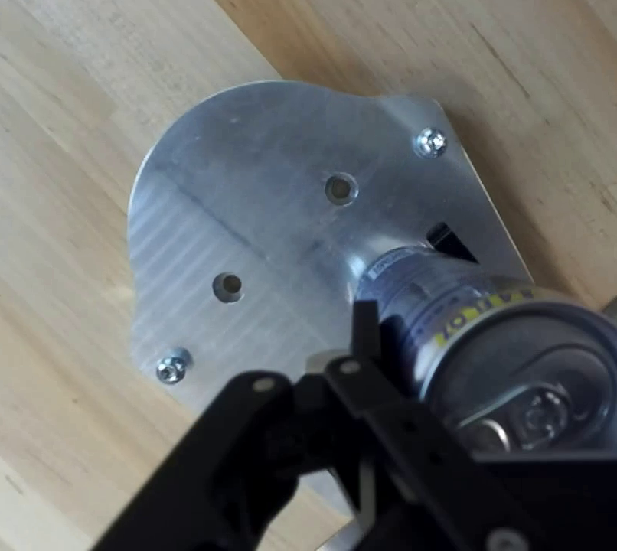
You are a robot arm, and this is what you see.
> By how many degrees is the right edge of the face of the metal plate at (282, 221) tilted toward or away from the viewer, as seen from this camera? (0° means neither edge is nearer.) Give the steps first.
Normal (right, down, forward): (-0.03, 0.13, -0.99)
Result: 4 degrees toward the viewer.
